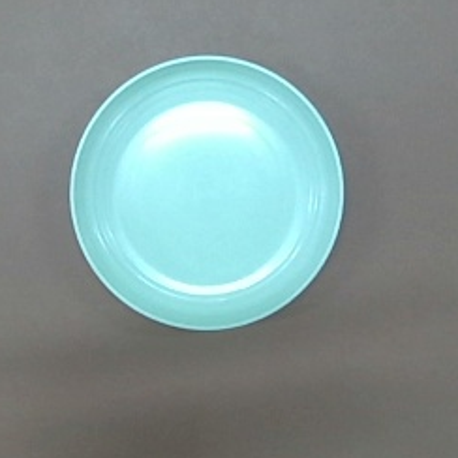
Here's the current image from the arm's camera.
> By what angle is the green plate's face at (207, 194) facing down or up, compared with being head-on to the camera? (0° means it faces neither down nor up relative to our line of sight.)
down by 2 degrees
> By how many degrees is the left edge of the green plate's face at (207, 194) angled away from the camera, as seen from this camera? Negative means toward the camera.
-1
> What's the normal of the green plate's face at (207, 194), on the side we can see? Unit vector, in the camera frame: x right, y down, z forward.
(0.05, 0.08, -1.00)
